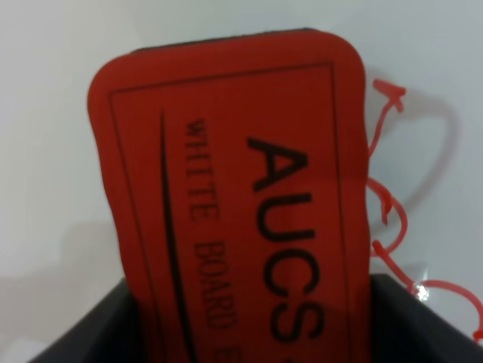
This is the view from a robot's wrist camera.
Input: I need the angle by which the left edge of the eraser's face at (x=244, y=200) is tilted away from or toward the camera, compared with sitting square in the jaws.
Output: away by 1 degree
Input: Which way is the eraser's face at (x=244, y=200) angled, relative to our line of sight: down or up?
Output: down
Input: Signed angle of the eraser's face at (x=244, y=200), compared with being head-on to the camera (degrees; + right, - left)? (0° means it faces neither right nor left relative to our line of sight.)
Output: 1
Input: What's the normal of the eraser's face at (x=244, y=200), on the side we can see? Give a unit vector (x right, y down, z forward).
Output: (0.02, 0.25, -0.97)
